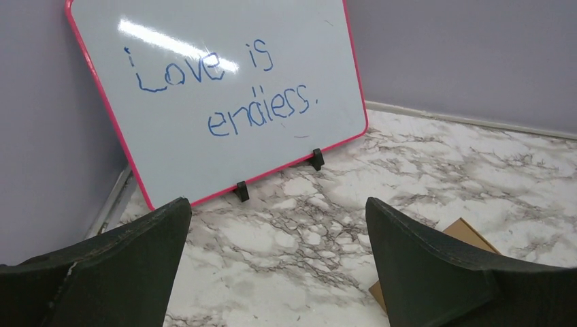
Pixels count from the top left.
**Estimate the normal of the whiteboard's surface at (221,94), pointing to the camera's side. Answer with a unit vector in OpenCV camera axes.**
x=0.48, y=0.11, z=-0.87

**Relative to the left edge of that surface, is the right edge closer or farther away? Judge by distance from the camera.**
farther away

